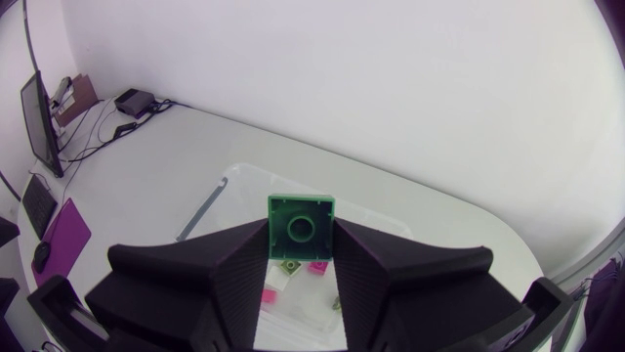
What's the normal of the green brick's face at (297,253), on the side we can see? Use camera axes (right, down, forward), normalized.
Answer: [0.04, 0.02, -1.00]
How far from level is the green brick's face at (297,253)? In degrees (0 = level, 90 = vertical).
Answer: 41 degrees
